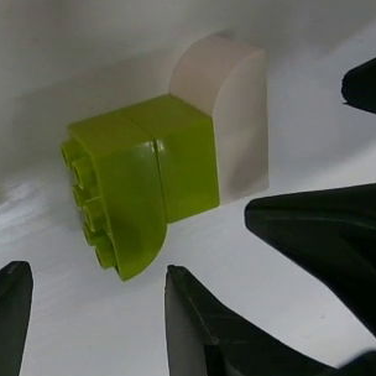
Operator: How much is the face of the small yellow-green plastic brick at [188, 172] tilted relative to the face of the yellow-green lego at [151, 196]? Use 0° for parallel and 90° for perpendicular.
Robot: 0°.
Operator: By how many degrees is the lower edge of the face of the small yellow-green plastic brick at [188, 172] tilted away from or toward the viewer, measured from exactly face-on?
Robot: 23° away.
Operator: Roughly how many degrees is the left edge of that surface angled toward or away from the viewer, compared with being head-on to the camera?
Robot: 28° toward.
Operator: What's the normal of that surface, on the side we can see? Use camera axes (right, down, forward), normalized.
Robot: (0.44, 0.38, -0.81)
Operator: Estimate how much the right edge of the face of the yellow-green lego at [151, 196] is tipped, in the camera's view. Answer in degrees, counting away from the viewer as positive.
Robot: 24
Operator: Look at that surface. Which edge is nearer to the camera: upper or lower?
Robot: Upper.
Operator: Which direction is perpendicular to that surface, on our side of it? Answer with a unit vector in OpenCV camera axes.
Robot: (0.44, 0.38, -0.81)
